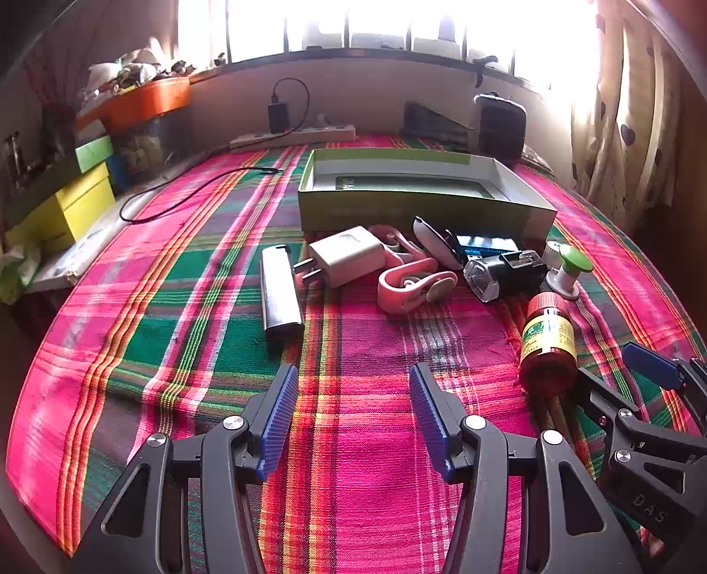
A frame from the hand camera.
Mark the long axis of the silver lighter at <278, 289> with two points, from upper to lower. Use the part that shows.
<273, 245> and <284, 332>
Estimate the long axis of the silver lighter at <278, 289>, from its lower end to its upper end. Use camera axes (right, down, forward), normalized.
[-0.28, -0.66, 0.70]
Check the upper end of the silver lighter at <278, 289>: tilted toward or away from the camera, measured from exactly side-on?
Away.
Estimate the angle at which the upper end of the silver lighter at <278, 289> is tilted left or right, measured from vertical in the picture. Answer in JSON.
{"direction": "left", "degrees": 7}
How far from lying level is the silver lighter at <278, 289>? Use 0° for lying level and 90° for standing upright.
0°.
